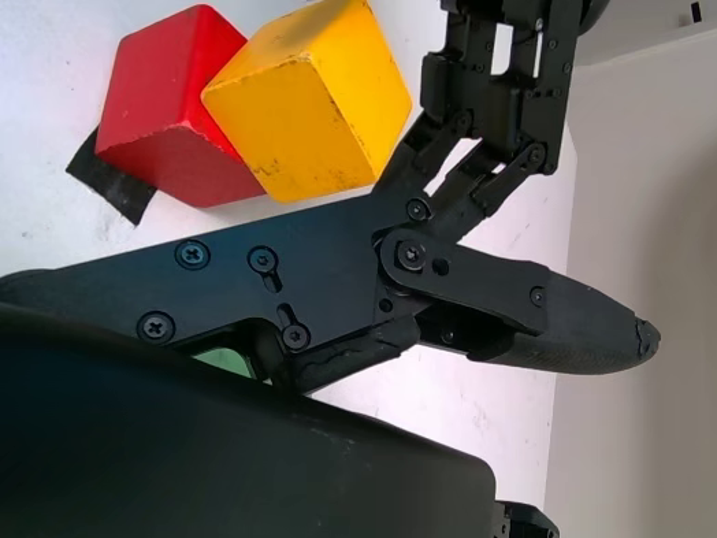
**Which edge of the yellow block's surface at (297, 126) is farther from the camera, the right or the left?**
Left.

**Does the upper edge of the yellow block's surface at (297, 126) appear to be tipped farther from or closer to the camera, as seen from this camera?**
Closer.

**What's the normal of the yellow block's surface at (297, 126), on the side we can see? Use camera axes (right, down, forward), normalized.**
(-0.30, 0.75, -0.60)

